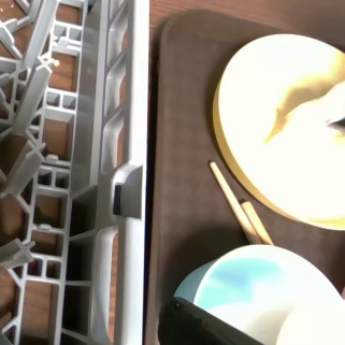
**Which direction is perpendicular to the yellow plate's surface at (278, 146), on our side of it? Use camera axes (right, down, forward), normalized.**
x=0.56, y=-0.28, z=-0.78

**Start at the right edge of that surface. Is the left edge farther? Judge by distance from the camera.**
No

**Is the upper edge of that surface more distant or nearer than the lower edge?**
More distant

